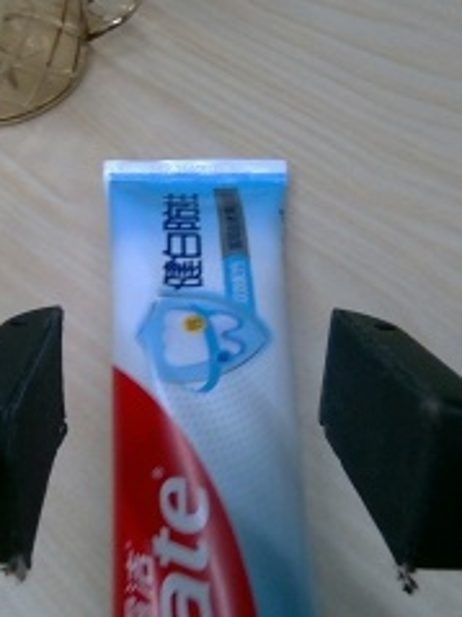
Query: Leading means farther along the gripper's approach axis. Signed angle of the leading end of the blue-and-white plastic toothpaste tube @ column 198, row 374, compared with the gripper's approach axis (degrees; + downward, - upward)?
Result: -38
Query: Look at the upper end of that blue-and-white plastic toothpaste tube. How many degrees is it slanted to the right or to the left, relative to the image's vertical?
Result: To the left by 5 degrees.
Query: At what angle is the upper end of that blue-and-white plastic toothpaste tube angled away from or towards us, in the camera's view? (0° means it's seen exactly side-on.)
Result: Away from us by 32 degrees.
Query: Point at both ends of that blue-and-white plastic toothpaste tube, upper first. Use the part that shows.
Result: column 177, row 155 and column 220, row 616
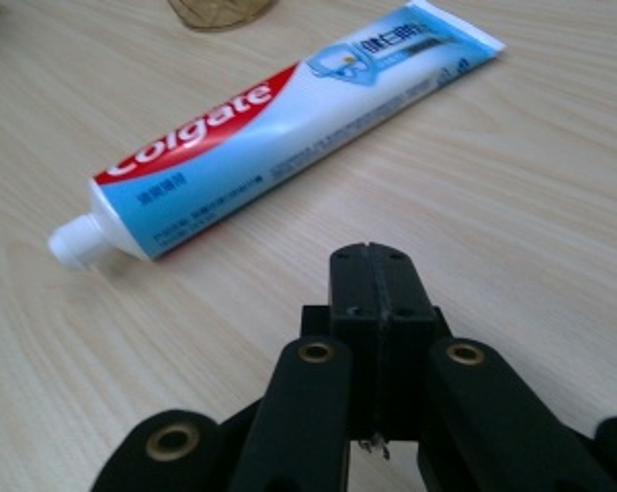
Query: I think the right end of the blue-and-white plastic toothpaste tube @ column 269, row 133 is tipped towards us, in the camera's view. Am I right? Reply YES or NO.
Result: NO
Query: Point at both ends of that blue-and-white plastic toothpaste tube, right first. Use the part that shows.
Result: column 486, row 4 and column 59, row 260
